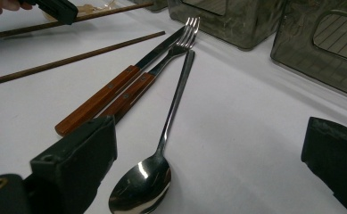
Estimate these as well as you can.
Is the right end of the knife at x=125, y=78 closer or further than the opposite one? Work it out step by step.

Ends: right x=184, y=28; left x=59, y=134
Axis, left to right (right, down, forward): (0.54, -0.66, 0.52)
Result: Further.

